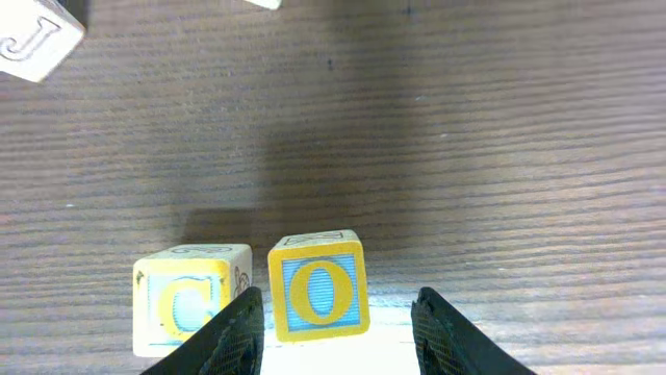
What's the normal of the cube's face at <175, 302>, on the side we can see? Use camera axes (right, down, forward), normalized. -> (0.00, 0.00, -1.00)
